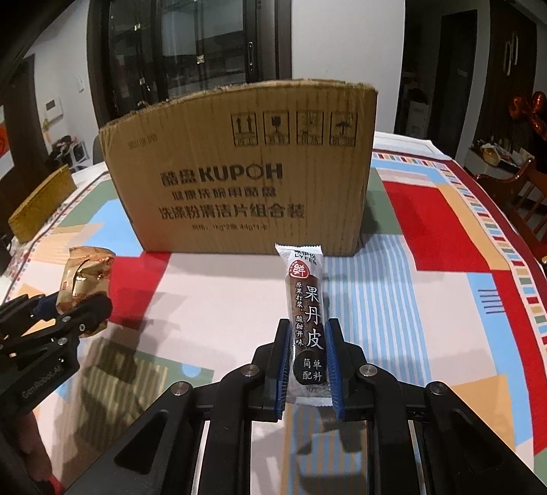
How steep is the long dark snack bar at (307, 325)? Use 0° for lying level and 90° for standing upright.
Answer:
2°
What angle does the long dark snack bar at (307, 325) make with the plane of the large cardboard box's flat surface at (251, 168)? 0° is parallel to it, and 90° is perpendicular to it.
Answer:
84°
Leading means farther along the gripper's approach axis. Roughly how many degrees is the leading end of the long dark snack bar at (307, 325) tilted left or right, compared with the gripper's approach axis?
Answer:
Left by 4°
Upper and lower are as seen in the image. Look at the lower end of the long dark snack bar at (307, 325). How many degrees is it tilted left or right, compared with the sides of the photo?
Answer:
Right by 3°
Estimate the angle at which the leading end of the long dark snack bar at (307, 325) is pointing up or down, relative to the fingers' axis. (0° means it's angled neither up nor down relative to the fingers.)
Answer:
Up by 34°
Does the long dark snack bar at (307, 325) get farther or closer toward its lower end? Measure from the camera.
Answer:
Closer
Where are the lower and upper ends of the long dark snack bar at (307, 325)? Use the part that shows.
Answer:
(312, 406) and (302, 243)
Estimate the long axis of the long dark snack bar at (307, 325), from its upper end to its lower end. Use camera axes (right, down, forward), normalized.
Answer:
(-0.05, 0.71, -0.70)
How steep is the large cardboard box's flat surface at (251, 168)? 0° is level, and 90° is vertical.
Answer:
90°
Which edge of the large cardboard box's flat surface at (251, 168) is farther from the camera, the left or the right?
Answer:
Left
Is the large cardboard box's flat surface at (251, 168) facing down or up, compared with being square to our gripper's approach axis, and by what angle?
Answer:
Down by 32°
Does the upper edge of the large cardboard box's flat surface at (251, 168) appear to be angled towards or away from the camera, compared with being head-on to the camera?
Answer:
Towards
